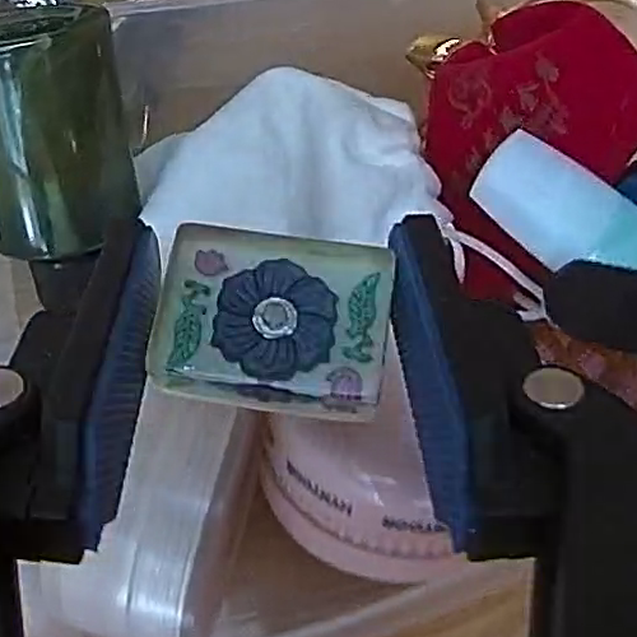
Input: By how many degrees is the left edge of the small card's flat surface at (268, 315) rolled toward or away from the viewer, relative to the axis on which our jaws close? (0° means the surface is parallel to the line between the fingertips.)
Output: 0°
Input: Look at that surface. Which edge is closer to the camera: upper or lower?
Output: the lower edge
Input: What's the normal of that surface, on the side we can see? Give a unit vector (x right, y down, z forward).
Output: [0.06, -0.20, -0.98]
